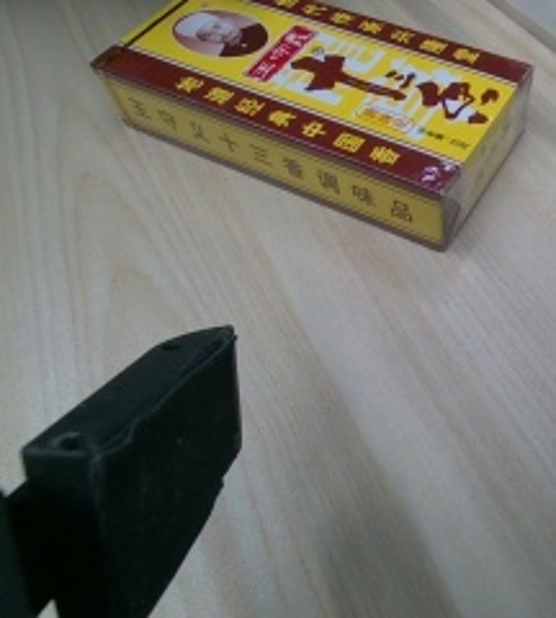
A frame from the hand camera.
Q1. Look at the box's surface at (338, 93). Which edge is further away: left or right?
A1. Left.

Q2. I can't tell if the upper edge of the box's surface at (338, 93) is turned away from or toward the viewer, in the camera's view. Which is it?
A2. Away.

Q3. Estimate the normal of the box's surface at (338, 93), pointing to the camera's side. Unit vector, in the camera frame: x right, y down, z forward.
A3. [-0.25, -0.50, -0.83]

